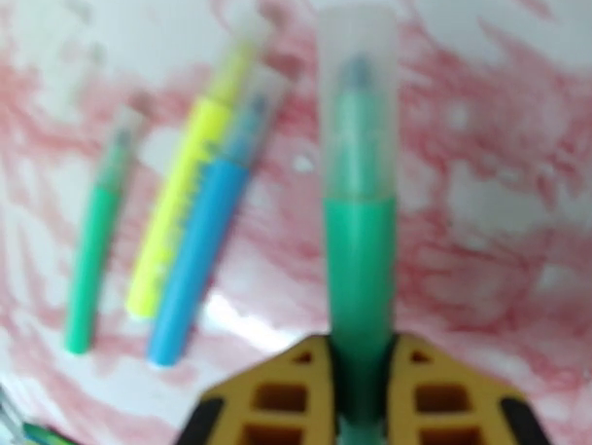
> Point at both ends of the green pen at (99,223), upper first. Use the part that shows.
(141,93) and (78,355)
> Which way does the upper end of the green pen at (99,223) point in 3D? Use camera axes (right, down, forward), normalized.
(0.37, -0.91, -0.18)
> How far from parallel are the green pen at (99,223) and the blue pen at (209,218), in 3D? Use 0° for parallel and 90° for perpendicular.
3°
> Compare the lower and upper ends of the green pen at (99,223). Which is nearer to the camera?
upper
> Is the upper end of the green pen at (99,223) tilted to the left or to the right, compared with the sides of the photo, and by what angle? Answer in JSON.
{"direction": "right", "degrees": 13}
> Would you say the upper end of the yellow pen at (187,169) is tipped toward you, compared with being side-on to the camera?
yes
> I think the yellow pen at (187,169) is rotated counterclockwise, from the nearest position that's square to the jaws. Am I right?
no
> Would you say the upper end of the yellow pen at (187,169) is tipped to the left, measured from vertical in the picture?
no
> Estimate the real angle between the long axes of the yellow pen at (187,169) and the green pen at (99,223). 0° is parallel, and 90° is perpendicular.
3°
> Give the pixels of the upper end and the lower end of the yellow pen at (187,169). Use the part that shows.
(256,26) and (136,317)
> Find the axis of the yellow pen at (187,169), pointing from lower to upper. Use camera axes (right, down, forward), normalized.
(0.41, -0.89, -0.17)
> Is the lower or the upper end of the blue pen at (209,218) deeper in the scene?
lower
